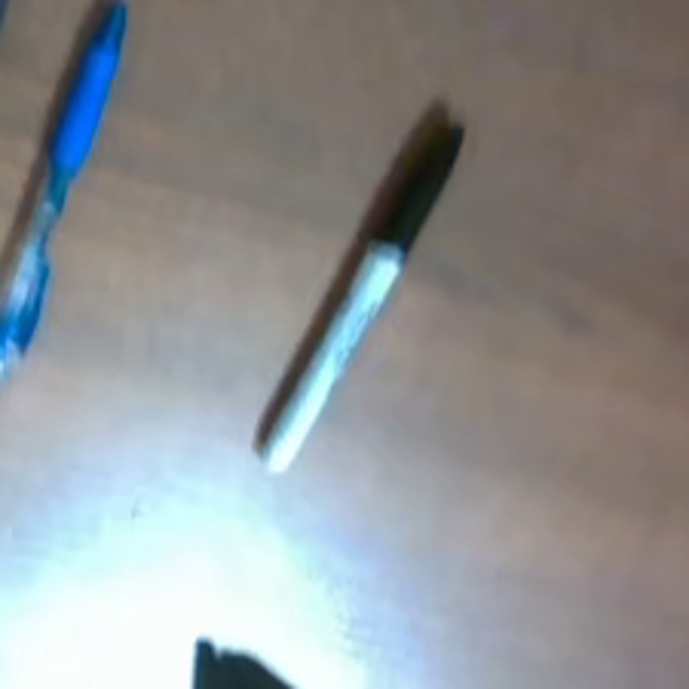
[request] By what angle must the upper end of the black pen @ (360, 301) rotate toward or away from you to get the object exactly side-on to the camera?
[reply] 0°.
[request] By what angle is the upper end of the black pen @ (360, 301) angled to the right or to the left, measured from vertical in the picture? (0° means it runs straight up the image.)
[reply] 29° right.
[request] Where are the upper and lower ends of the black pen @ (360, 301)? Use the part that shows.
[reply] (459, 121) and (267, 468)
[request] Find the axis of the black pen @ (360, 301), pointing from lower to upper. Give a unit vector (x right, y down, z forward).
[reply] (0.46, -0.89, -0.04)
